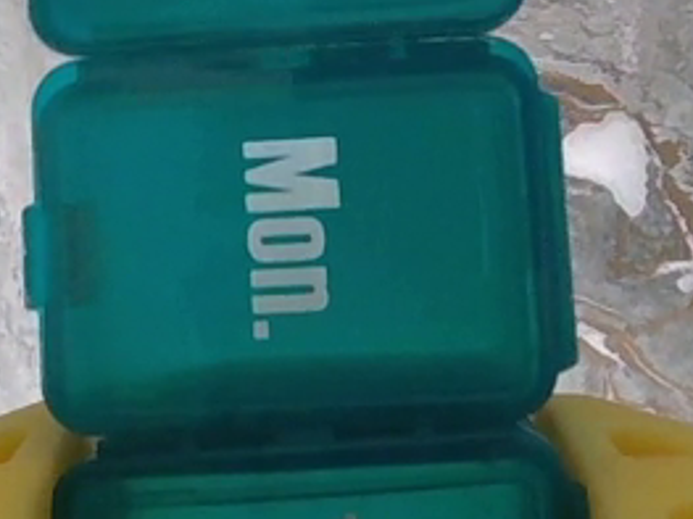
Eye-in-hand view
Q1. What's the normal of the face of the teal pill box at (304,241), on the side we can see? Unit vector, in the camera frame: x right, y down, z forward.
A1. [-0.05, 0.10, -0.99]

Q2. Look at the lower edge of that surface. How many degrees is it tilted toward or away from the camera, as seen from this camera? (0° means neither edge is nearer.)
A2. away by 5 degrees

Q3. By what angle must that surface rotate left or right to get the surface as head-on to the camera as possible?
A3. turn it right by 5 degrees

